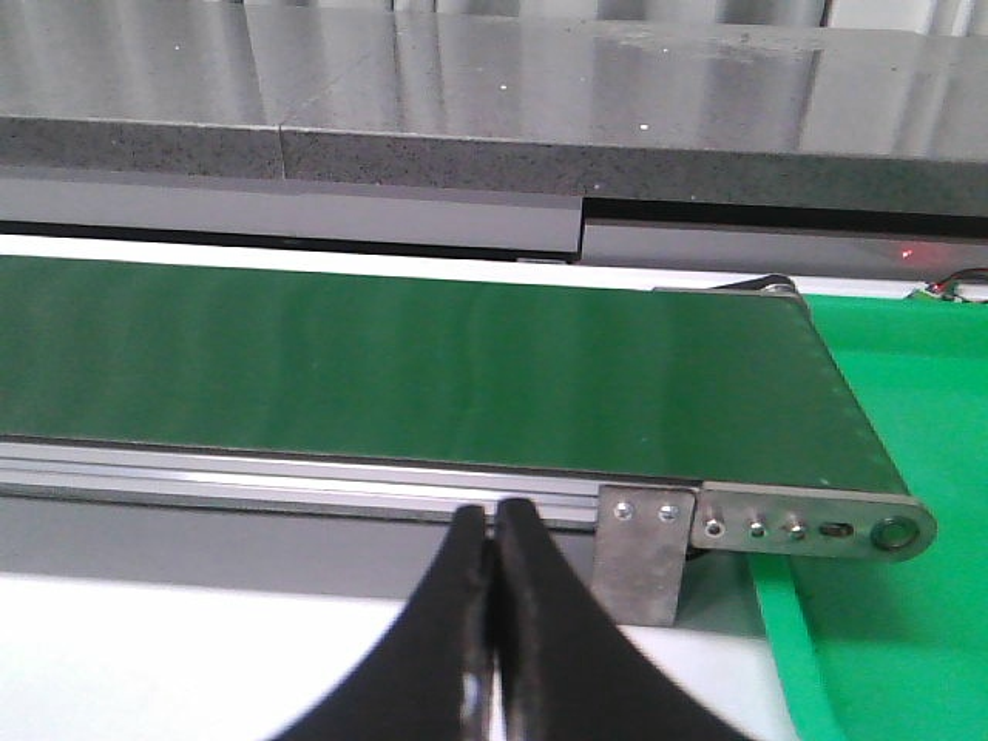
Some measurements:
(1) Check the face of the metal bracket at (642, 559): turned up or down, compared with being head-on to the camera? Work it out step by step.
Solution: Normal (right, down, forward): (-0.10, 0.53, -0.84)
Result: Down
